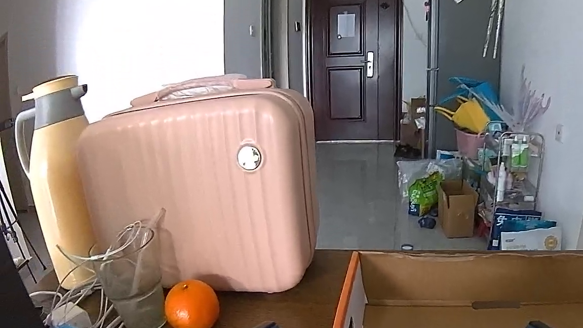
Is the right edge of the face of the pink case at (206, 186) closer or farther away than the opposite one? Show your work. Normal (right, down, forward): [-0.20, 0.28, -0.94]
Result: Closer
